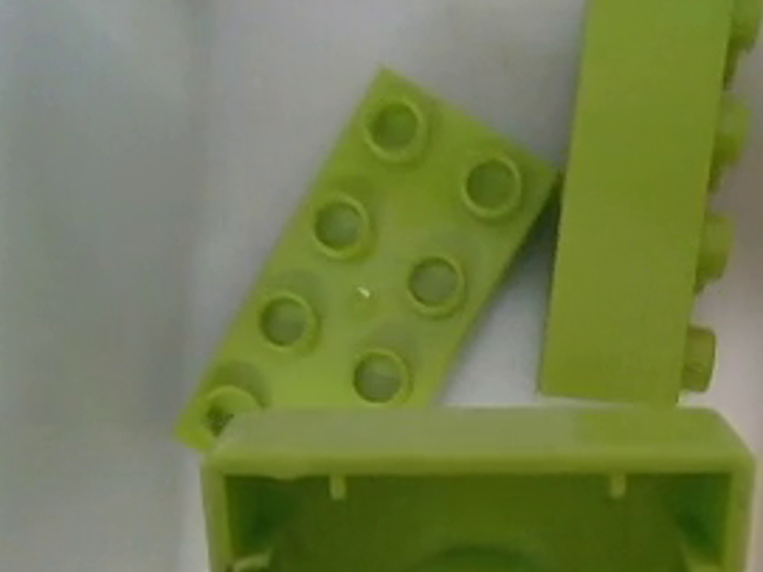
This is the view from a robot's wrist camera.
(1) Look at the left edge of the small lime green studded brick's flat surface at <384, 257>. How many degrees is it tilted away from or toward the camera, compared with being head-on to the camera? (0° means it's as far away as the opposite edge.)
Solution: Away from the camera by 7 degrees
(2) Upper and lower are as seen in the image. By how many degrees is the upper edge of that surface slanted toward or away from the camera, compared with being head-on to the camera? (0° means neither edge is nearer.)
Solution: Away from the camera by 9 degrees
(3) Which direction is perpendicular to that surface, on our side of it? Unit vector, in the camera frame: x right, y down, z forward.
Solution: (-0.12, -0.12, -0.98)
